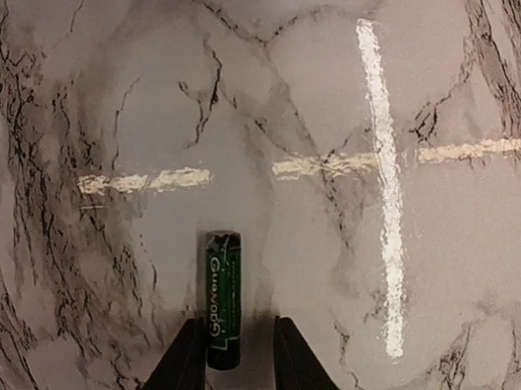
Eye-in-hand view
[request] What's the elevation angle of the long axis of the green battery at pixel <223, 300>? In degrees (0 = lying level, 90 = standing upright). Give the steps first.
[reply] Ends: upper <223, 232>; lower <224, 369>
Axis, lower to upper (right, down, forward): x=-0.01, y=-1.00, z=0.02
Up: x=0.05, y=0.06, z=-1.00
Result: 5°
